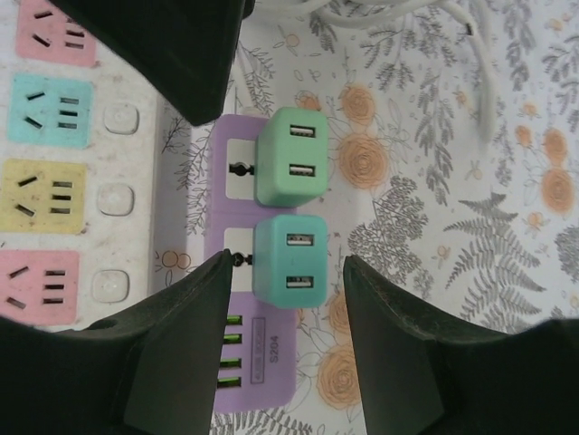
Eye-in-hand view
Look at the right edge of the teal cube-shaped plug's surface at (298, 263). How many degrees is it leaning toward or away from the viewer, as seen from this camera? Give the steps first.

Normal (right, down, forward): x=0.31, y=-0.10, z=-0.95
Result: 19° away

